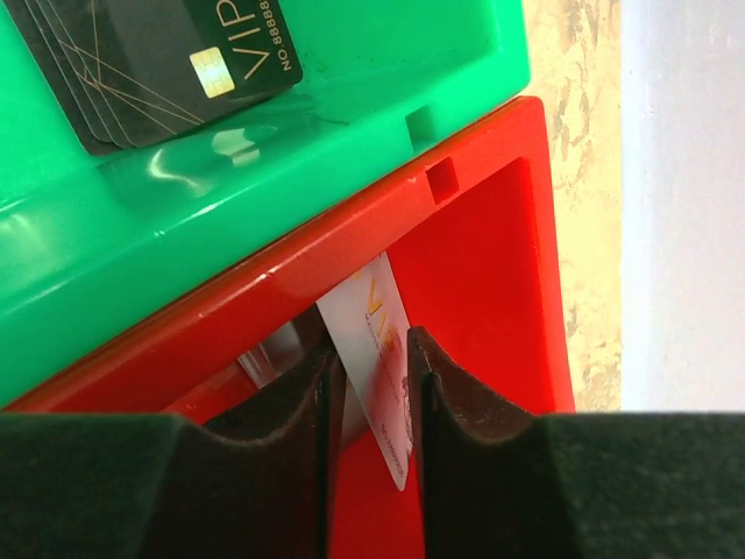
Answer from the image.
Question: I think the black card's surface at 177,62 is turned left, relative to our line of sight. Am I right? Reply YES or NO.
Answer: NO

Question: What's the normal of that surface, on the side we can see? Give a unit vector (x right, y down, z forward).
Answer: x=0.60, y=0.22, z=-0.77

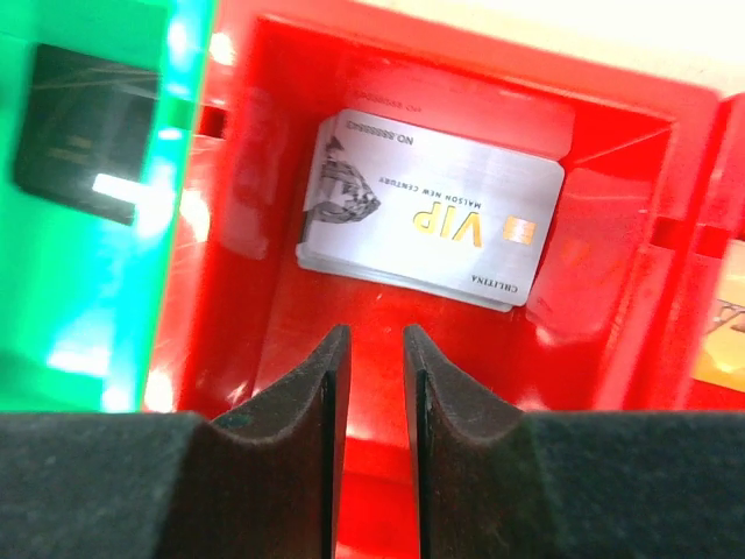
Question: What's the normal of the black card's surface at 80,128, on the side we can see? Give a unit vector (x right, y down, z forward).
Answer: x=-0.05, y=0.11, z=-0.99

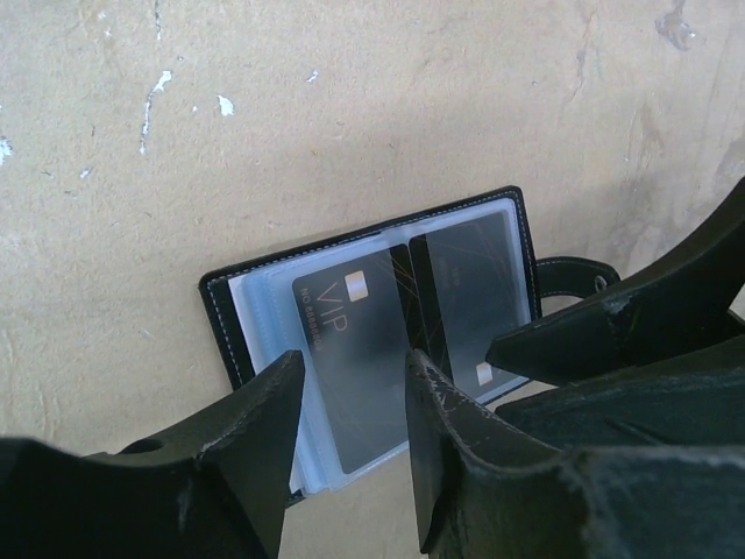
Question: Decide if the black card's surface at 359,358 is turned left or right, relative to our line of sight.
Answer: Right

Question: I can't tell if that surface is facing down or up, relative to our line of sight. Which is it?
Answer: Down

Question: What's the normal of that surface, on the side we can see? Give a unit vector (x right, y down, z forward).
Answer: x=0.51, y=0.08, z=-0.86

